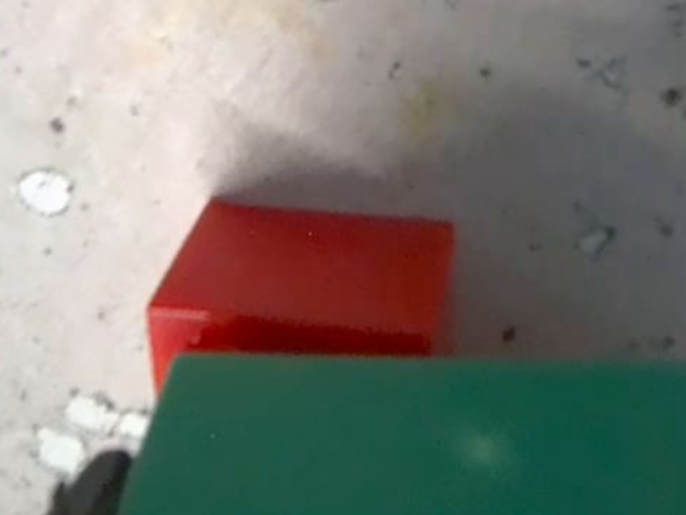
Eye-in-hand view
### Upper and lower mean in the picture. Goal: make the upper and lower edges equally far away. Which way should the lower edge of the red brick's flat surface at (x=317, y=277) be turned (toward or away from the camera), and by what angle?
Turn it away from the camera by 55 degrees

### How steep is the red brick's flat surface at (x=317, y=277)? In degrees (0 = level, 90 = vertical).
88 degrees

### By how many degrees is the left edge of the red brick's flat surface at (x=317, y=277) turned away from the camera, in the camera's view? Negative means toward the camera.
2

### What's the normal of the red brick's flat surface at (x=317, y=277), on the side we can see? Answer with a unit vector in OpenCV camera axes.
(-0.01, -0.82, -0.57)

